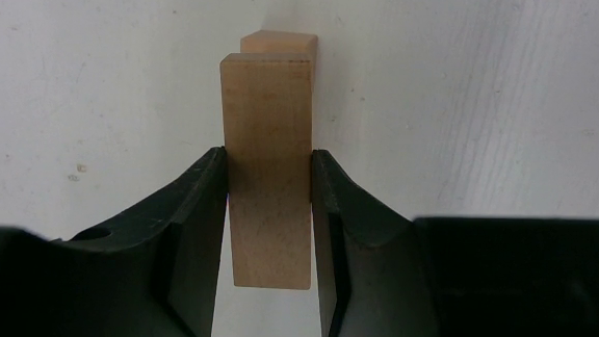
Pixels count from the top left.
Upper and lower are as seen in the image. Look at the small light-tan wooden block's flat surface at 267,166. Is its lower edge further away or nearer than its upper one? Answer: Further away.
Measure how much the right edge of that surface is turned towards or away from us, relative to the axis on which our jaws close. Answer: 5° towards us.
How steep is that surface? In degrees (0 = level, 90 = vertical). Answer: 9°.
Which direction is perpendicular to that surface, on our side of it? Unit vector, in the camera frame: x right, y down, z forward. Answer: (-0.05, 0.39, -0.92)
